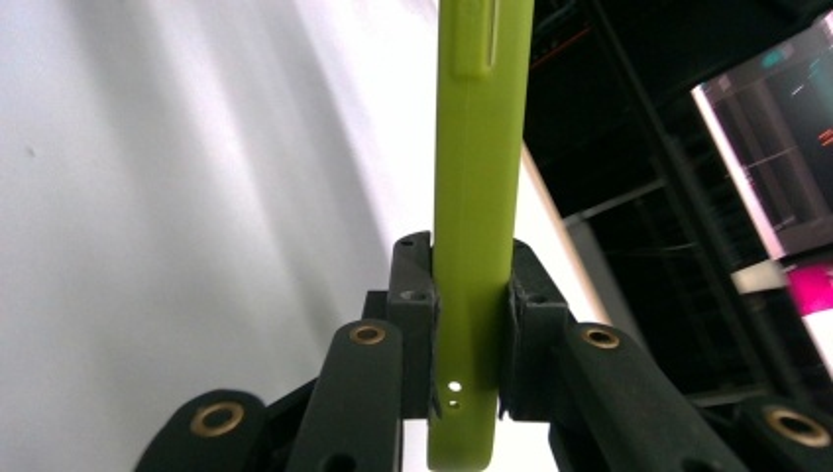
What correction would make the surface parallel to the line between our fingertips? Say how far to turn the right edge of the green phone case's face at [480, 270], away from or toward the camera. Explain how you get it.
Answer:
Normal (right, down, forward): [-0.01, 0.27, -0.96]
Line between the fingertips: [1.00, 0.01, 0.01]
Result: turn it away from the camera by 1 degree
